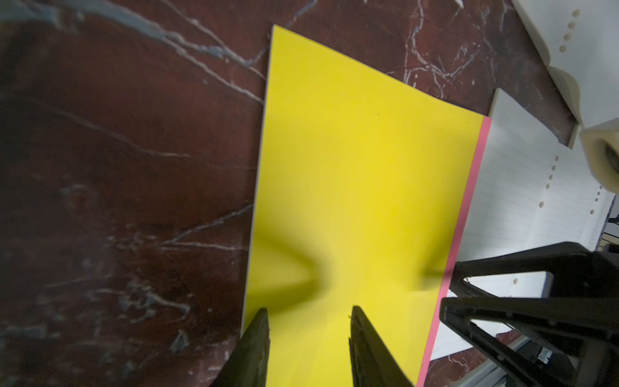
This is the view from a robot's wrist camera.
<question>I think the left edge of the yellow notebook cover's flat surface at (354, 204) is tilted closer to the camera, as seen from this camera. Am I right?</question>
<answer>yes</answer>
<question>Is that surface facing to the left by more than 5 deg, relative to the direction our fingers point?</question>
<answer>no</answer>
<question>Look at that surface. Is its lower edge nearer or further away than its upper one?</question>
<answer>further away</answer>
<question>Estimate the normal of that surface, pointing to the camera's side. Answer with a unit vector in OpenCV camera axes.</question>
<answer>[0.46, 0.19, -0.87]</answer>
